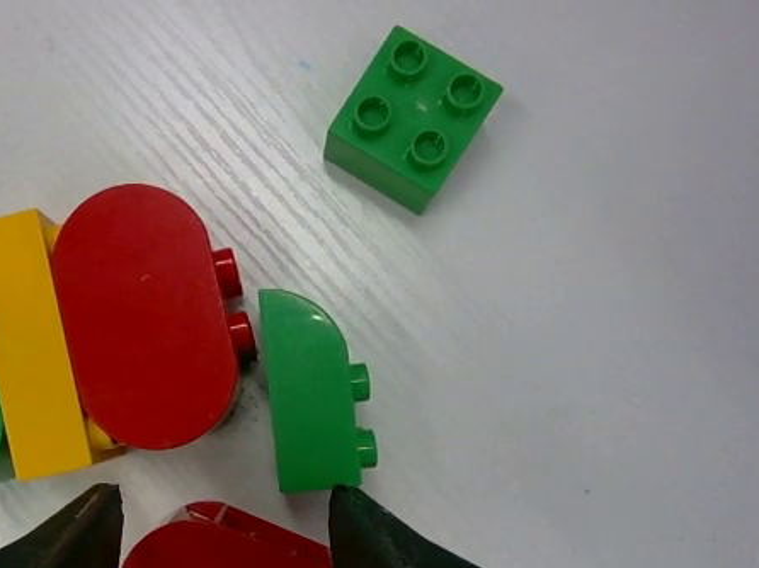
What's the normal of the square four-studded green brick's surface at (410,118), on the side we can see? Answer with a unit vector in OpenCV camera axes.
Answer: [0.10, -0.14, -0.99]
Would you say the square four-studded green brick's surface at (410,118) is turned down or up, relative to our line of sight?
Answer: up
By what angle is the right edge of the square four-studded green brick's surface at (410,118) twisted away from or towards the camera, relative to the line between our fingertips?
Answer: 6 degrees towards
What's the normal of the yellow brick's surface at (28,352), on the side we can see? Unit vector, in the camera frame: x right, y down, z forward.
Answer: [0.14, -0.17, -0.98]
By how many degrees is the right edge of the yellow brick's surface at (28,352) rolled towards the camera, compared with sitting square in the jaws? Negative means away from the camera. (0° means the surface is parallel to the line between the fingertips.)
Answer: 4
